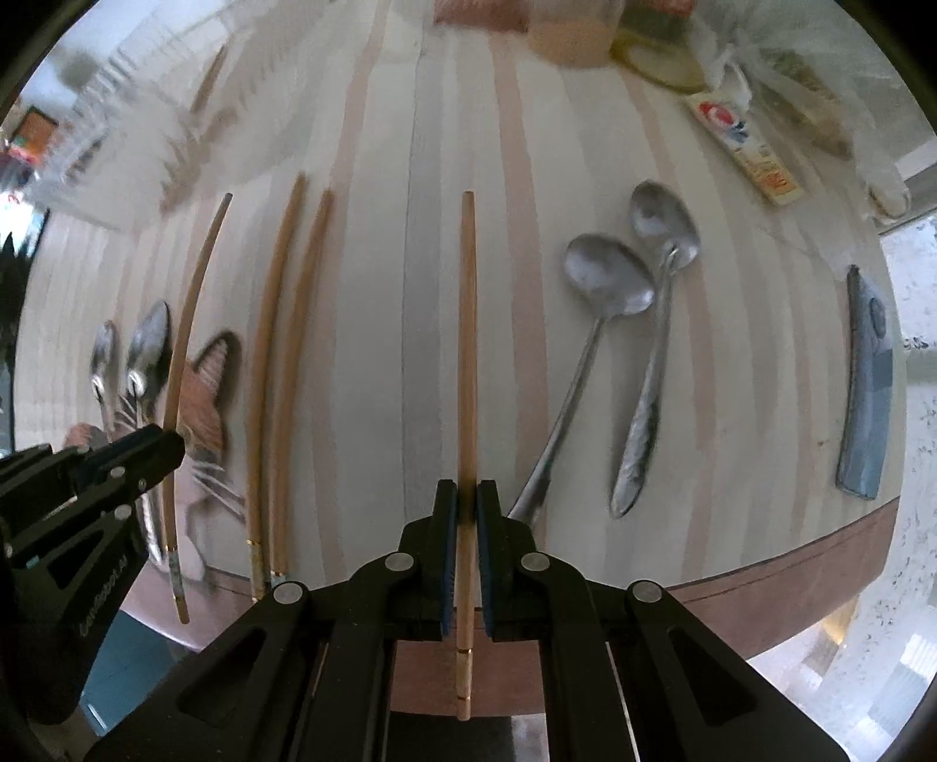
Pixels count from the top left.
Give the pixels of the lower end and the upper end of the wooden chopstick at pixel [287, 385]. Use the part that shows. [280, 584] and [332, 190]
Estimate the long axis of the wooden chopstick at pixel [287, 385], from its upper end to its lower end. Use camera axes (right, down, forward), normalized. x=-0.13, y=0.99, z=-0.08
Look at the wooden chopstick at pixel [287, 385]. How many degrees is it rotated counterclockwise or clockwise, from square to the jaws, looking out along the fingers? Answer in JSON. {"direction": "clockwise", "degrees": 7}
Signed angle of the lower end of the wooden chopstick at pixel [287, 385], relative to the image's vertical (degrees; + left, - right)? 7
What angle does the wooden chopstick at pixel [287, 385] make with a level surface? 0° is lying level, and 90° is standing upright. 1°
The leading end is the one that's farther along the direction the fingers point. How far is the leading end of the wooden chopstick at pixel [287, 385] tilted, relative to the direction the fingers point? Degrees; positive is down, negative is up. -73
